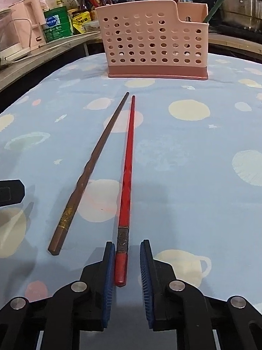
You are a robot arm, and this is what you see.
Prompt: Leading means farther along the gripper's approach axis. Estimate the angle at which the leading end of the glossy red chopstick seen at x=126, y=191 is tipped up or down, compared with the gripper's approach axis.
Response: 39° up

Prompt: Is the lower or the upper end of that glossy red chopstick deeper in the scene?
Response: upper

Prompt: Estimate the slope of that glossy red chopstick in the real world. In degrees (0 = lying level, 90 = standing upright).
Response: 1°

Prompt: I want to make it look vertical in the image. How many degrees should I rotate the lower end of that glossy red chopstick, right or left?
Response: turn it 4° right

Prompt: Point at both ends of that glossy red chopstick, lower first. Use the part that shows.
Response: x=119, y=287 and x=133, y=95

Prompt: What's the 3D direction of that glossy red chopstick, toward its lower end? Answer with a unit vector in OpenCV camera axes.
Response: x=-0.04, y=0.73, z=-0.68

